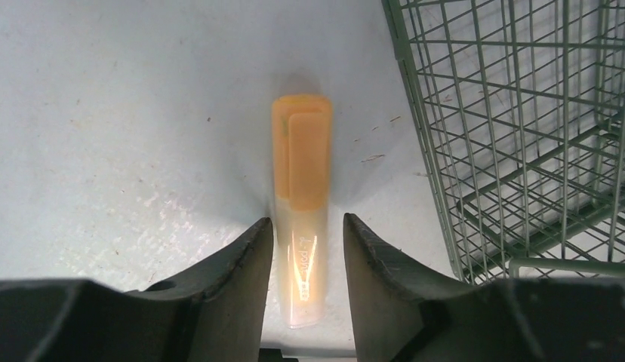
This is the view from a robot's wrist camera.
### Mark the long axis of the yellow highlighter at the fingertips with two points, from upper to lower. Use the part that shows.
(x=299, y=94) and (x=303, y=327)

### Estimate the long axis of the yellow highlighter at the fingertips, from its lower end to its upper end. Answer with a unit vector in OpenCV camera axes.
(0.00, -0.90, -0.44)

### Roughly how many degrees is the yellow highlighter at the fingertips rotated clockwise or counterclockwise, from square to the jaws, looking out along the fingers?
0 degrees

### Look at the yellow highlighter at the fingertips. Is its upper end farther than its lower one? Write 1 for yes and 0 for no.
0

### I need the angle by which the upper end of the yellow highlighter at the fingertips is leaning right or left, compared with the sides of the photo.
left by 1 degree

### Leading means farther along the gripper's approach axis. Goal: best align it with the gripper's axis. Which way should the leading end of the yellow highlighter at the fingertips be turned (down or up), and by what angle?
turn it down by 66 degrees

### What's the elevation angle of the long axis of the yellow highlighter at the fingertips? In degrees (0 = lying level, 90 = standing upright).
1 degree

